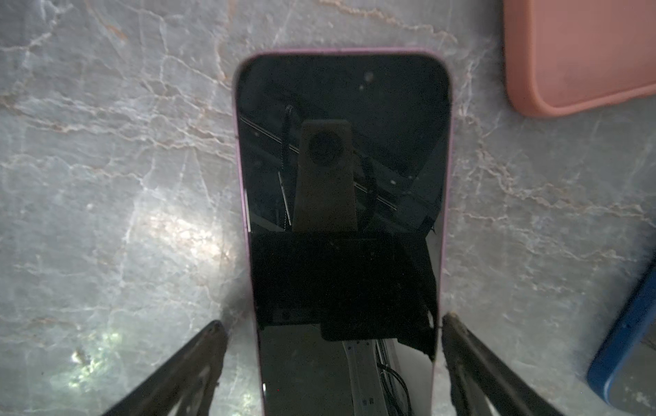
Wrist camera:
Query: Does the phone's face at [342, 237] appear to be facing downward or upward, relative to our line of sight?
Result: down
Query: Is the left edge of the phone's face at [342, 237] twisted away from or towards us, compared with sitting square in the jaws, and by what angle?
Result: 3° towards
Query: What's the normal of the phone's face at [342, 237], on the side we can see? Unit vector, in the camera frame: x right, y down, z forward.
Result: (0.04, 0.18, -0.98)
